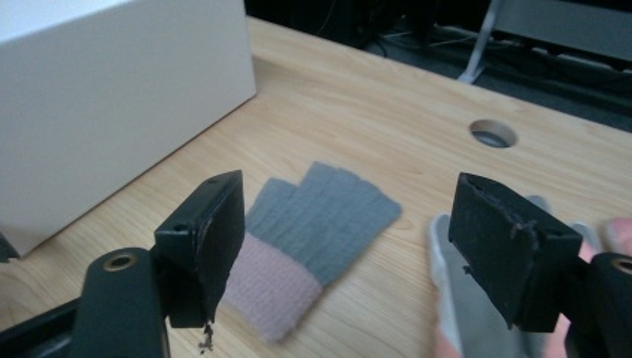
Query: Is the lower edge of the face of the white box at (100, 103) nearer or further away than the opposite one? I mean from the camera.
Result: further away
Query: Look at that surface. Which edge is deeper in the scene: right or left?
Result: right
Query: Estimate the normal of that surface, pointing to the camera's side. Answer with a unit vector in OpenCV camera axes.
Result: x=0.82, y=0.43, z=-0.38
